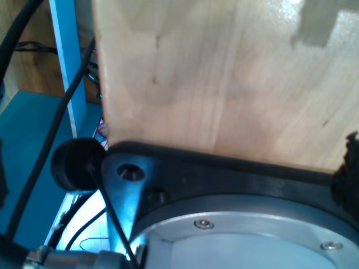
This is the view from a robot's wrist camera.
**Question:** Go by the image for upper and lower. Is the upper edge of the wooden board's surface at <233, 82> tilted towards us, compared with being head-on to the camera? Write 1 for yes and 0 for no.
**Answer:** 1

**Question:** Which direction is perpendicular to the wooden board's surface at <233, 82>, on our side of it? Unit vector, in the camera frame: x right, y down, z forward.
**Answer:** (-0.13, 0.70, -0.70)

